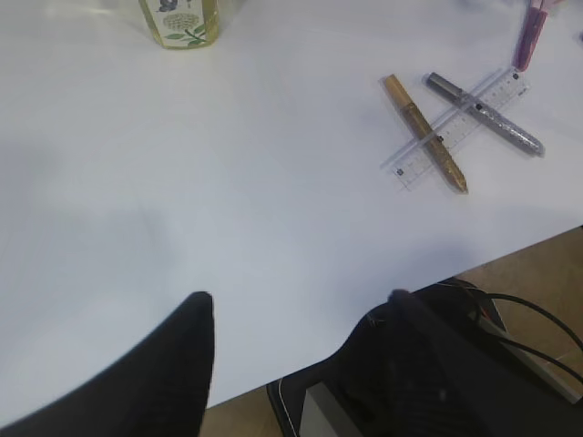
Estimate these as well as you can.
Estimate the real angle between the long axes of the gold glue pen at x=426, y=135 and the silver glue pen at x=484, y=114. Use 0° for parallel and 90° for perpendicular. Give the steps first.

Ends: upper x=386, y=78; lower x=466, y=193
Axis, lower to upper (right, down, forward): [-0.54, -0.84, 0.07]
Other ends: right x=544, y=153; left x=428, y=76
Other axis, left to right: [0.83, 0.56, 0.00]
Result: 23 degrees.

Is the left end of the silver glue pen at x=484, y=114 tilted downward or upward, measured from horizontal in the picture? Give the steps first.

Ends: left x=428, y=76; right x=544, y=153
Result: Up.

